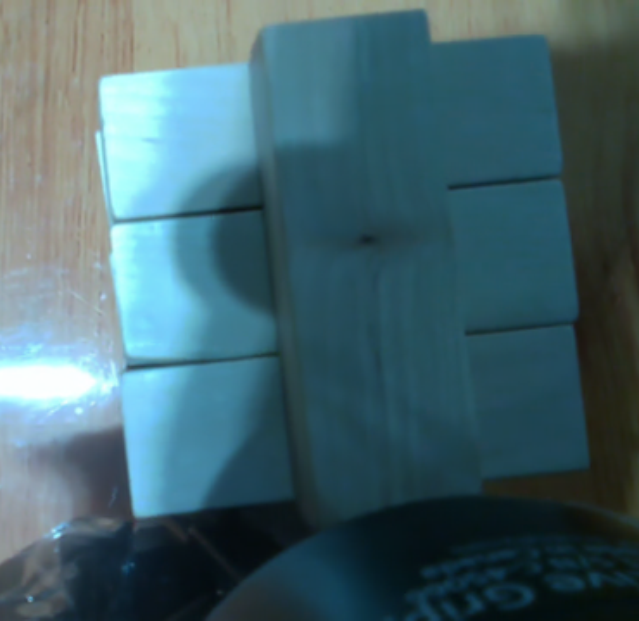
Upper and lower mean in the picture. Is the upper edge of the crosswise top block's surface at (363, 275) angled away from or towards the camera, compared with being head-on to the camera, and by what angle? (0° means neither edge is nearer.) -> 3 degrees away from the camera
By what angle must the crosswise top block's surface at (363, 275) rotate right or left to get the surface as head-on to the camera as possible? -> turn it 16 degrees left
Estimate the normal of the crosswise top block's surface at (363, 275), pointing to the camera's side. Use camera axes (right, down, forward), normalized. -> x=0.22, y=-0.01, z=-0.98
